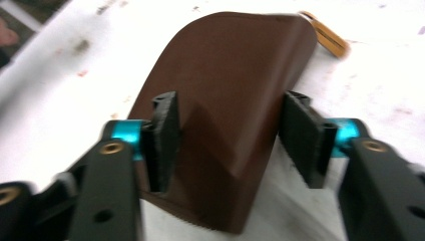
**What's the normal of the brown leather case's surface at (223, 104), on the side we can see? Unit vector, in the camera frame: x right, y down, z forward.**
(-0.44, -0.35, -0.83)

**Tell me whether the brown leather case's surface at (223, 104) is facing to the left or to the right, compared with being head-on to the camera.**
Left.

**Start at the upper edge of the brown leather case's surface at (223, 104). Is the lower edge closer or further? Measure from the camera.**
Closer.

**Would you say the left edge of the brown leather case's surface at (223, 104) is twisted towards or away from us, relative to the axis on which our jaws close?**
Away.

